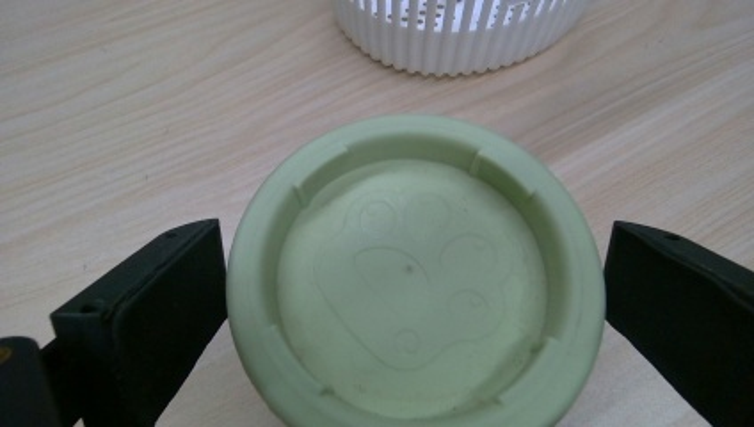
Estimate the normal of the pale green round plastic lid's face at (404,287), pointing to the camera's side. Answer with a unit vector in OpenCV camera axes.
x=-0.04, y=-0.44, z=-0.90
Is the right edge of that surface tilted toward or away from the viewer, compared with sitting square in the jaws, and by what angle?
2° toward.
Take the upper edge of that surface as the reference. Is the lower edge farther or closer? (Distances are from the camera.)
Closer.
